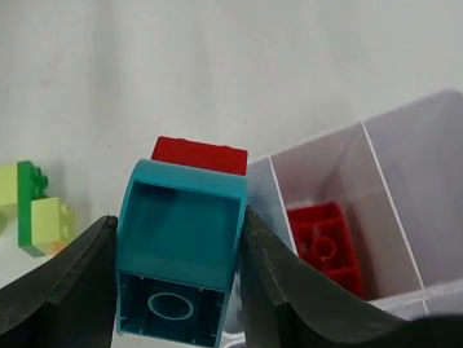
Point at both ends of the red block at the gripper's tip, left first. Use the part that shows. [153, 147] and [247, 163]
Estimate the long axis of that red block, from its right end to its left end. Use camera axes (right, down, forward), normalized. [-0.99, -0.17, 0.01]
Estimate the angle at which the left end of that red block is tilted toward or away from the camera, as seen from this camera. 5 degrees away
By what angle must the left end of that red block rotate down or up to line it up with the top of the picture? Turn it 10 degrees down
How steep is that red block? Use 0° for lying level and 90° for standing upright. 2 degrees
